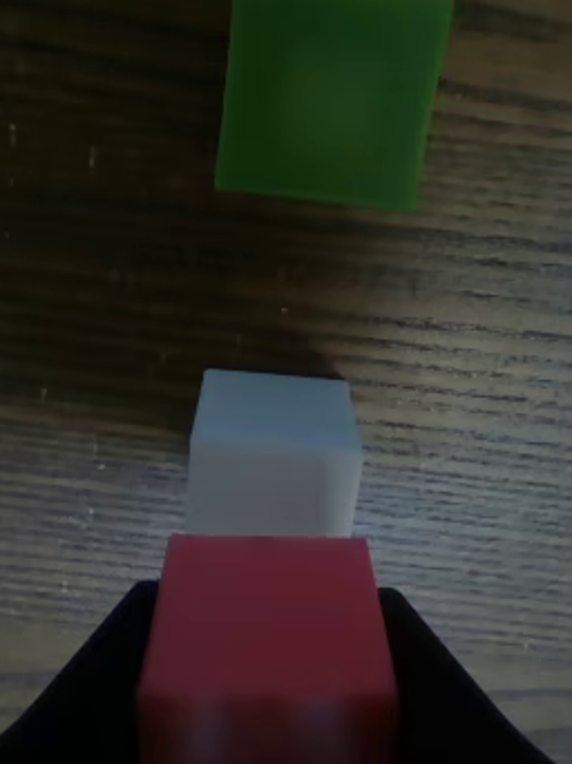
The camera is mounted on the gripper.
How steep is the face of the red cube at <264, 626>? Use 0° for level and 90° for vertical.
87°
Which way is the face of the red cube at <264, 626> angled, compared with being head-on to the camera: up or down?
up
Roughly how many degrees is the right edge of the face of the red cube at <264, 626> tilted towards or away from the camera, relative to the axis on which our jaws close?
2° away
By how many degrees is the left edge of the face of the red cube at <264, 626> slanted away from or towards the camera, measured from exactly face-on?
3° towards
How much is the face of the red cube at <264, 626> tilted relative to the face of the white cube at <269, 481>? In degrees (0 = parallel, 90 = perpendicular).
83°
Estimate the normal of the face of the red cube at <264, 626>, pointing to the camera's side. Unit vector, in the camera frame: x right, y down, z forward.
x=0.04, y=-0.90, z=-0.44
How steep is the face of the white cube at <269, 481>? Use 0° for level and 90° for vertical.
5°
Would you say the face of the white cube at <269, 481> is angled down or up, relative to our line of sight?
down
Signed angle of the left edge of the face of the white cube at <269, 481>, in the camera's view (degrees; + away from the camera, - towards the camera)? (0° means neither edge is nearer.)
-1
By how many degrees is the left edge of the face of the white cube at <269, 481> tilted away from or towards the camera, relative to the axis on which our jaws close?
3° towards
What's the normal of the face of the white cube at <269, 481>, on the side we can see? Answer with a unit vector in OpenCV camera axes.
x=0.03, y=0.32, z=-0.95
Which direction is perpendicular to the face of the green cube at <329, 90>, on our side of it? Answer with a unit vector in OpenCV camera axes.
x=0.01, y=0.40, z=-0.92
